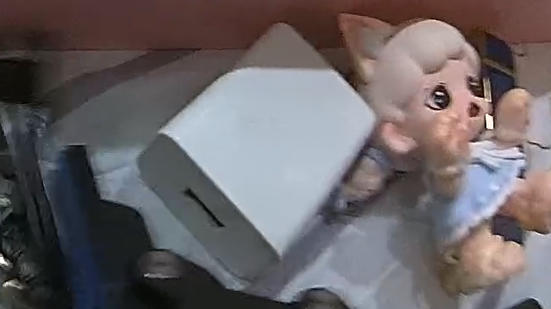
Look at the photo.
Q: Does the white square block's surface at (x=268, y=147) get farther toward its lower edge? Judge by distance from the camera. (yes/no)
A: no
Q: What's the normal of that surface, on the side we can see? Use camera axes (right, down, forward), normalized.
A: (0.47, -0.37, -0.80)
